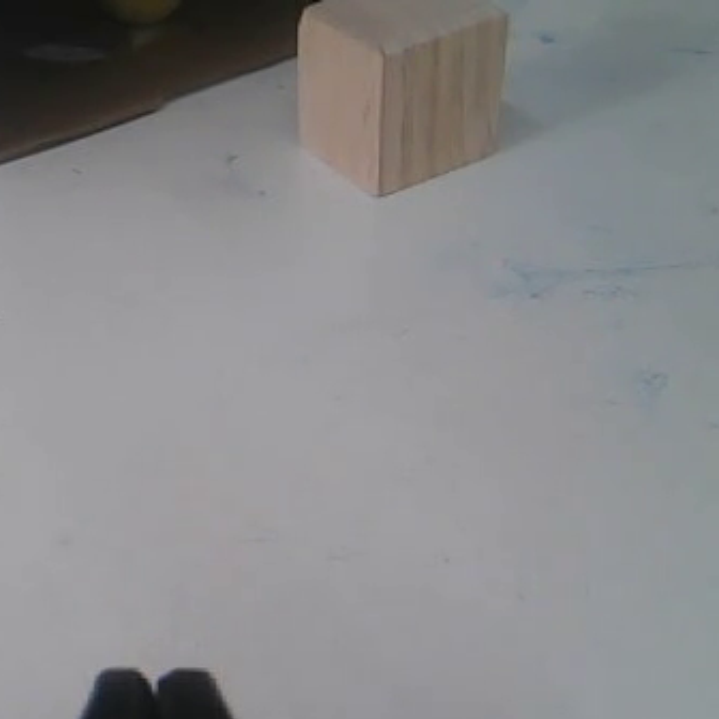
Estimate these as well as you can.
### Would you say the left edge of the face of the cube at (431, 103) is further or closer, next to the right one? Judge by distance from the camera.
Closer

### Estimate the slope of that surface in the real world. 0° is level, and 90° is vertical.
89 deg

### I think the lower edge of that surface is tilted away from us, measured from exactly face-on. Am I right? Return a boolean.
True

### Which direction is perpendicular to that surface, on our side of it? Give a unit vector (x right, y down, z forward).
(0.55, 0.52, -0.65)

